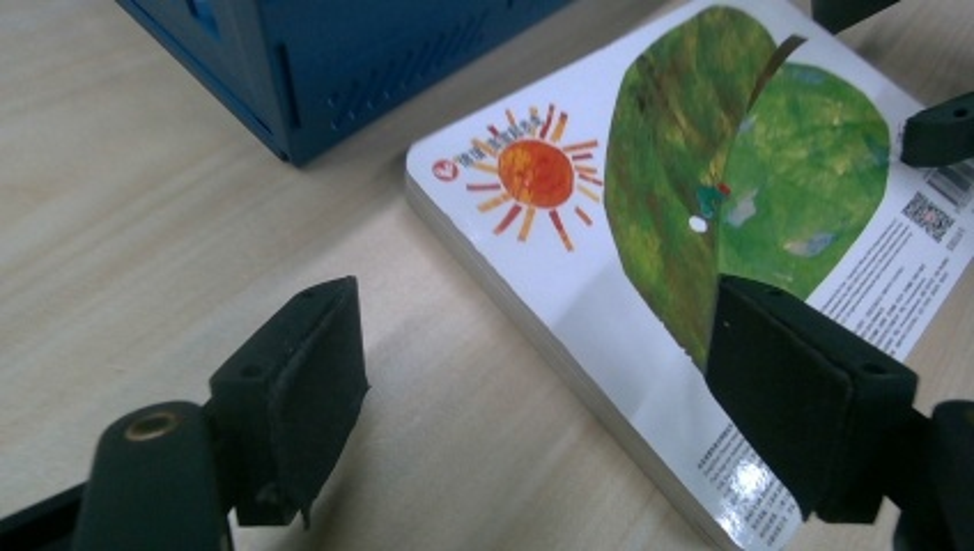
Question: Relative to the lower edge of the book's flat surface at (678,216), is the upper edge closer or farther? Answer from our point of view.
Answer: farther

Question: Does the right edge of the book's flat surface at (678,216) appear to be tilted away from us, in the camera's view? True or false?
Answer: true

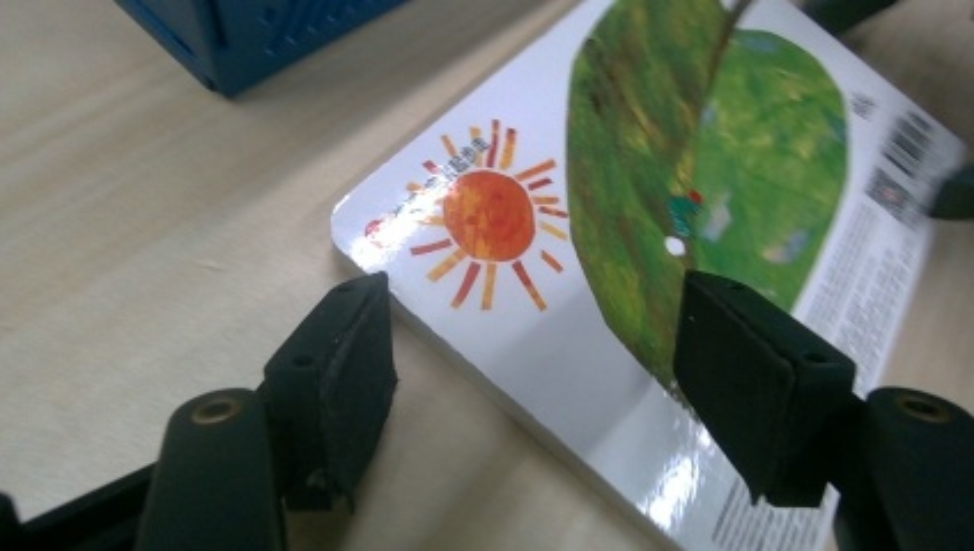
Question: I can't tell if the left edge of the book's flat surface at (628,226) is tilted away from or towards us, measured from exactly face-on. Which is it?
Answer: towards

